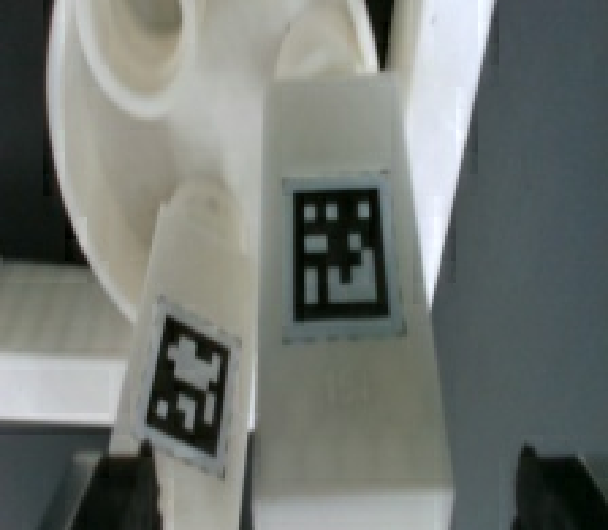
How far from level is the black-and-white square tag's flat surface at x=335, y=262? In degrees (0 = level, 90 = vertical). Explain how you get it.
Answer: Normal (right, down, forward): [-0.02, -0.56, -0.83]
Up: [0.04, 0.61, -0.79]
Result: 72 deg
